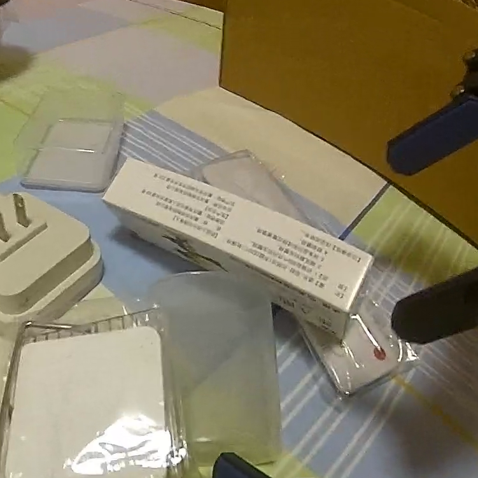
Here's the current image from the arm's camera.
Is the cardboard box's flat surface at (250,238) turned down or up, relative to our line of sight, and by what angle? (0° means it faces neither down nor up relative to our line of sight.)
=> 26 degrees up
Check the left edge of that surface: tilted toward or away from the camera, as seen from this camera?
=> away from the camera
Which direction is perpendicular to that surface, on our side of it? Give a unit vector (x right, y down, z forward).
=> (-0.16, -0.44, -0.88)
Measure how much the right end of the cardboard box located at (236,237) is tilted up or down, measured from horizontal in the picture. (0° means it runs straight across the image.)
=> 24 degrees down
